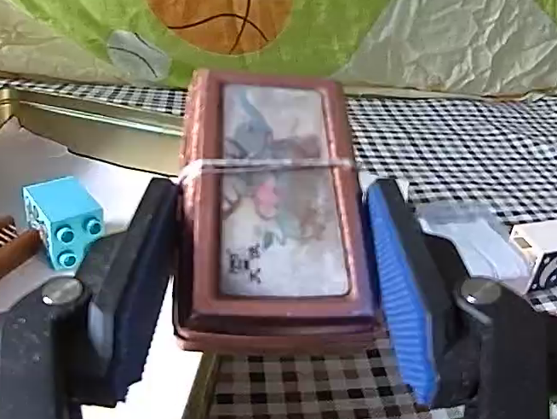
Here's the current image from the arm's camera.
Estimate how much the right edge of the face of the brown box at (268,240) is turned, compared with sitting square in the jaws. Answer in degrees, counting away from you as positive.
6

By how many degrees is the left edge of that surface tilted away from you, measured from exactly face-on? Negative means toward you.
-7

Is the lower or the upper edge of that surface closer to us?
Lower.

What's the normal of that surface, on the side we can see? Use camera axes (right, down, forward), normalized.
(0.13, -0.45, -0.89)

